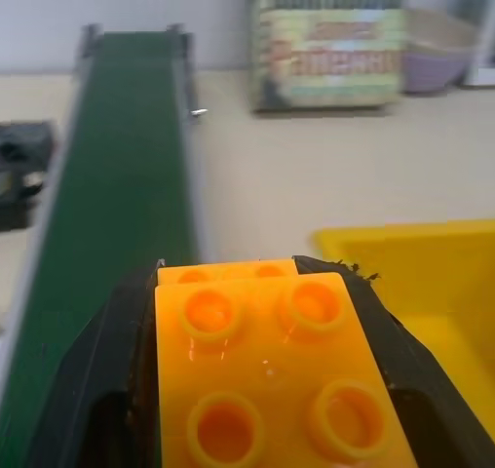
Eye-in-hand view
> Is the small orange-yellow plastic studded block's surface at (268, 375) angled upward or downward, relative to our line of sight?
up
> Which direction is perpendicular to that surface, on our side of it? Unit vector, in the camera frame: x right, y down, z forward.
x=0.06, y=-0.55, z=-0.83
